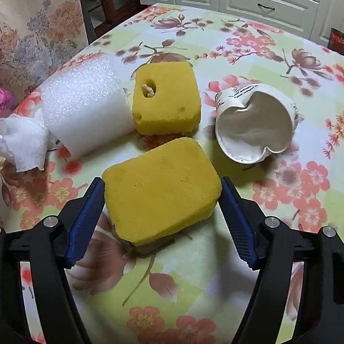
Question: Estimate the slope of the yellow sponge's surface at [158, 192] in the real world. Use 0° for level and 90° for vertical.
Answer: 3°

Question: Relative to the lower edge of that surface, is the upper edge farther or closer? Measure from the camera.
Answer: Farther

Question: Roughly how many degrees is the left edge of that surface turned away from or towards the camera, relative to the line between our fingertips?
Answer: Away by 6°

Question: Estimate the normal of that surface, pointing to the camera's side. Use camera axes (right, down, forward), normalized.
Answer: (-0.06, -0.38, -0.92)

